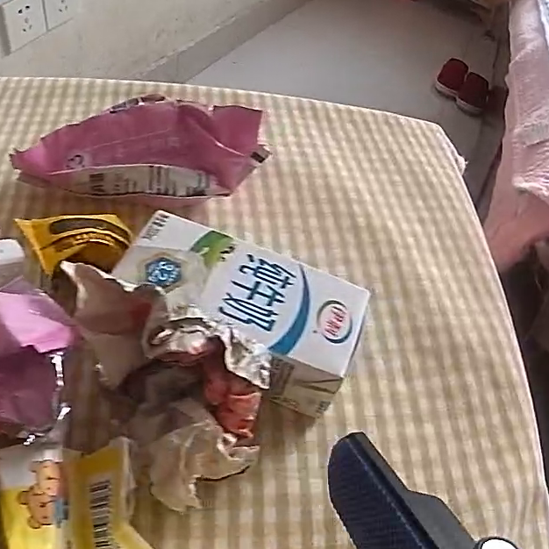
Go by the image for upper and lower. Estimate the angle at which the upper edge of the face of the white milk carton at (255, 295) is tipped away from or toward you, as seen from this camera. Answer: 38° away.
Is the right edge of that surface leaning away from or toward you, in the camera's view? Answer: Away.
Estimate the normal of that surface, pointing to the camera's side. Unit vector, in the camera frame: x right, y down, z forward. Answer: (0.17, -0.64, -0.75)
